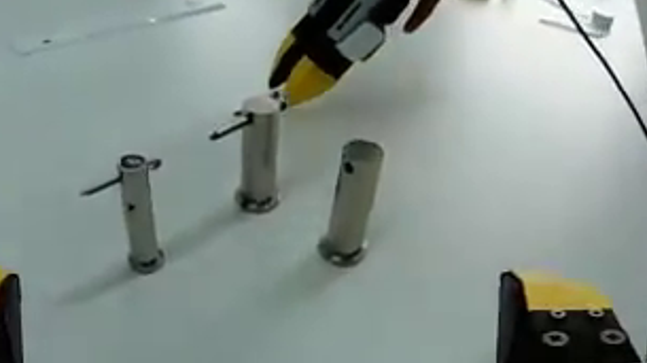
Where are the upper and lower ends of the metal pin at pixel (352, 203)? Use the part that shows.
(364, 140) and (338, 265)
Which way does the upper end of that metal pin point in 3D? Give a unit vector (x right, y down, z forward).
(0.11, -0.78, -0.61)
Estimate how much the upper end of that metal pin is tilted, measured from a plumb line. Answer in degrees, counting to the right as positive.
-1
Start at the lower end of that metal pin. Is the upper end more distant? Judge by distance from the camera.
no
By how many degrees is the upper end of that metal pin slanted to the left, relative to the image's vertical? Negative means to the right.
-12
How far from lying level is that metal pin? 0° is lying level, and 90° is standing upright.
89°
